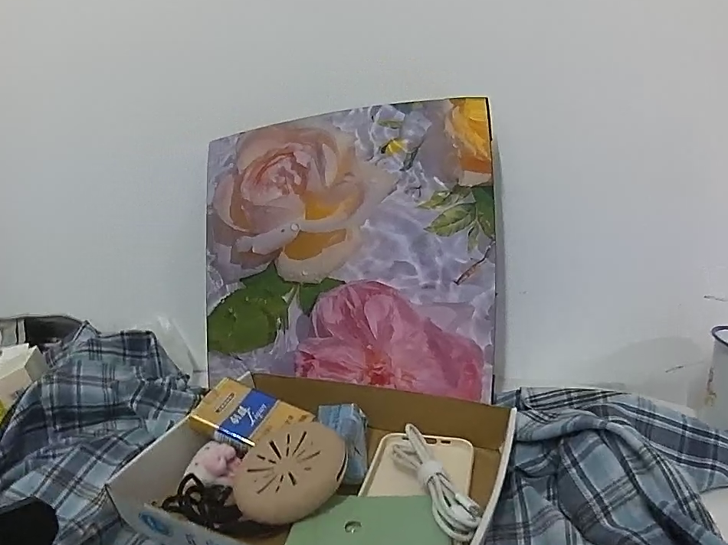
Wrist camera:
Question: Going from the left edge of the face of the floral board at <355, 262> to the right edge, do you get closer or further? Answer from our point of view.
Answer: closer

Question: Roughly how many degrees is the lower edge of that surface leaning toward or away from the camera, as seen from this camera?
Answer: 8 degrees toward

